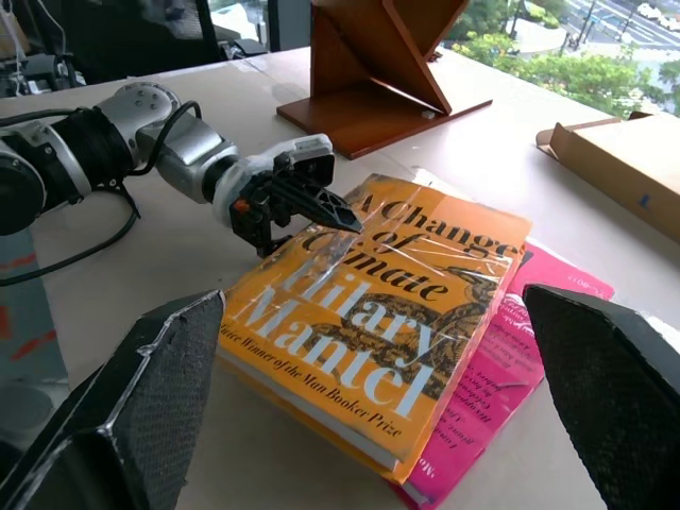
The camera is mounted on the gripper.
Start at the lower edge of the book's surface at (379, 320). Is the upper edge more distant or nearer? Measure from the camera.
more distant
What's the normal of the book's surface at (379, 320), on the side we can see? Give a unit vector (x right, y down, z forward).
[-0.01, -0.75, -0.66]
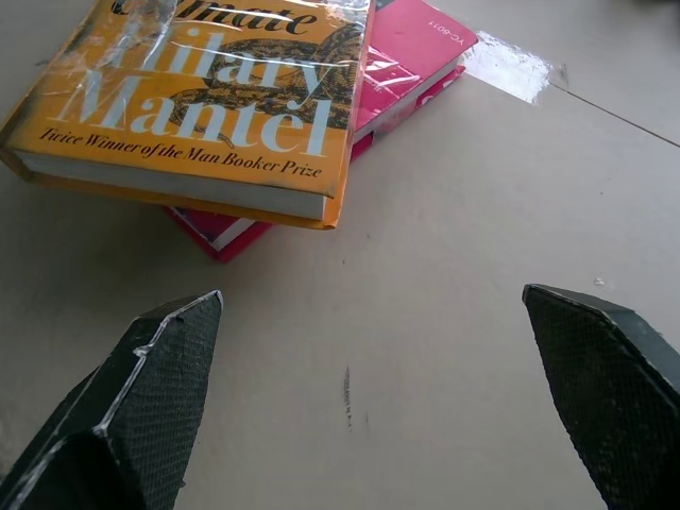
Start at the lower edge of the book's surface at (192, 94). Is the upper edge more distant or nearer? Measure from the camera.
more distant
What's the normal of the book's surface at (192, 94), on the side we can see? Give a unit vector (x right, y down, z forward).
[0.03, -0.47, -0.88]
